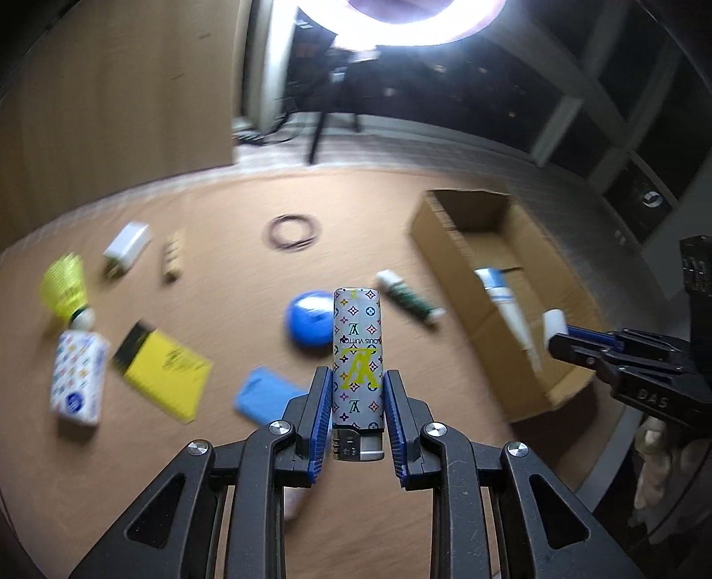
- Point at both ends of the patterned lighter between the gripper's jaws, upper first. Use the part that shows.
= (358, 288) and (359, 460)
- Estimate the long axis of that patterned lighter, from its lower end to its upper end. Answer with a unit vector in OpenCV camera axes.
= x=0.00, y=-0.90, z=0.44
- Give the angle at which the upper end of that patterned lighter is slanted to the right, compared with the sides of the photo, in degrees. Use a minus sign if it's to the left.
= 0
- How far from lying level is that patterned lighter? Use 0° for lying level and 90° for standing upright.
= 9°
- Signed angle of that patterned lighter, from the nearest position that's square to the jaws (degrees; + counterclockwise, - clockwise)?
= 0
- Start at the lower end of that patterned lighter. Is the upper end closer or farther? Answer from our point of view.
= farther
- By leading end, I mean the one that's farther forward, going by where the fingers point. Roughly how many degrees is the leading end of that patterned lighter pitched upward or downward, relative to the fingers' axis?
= 51° upward
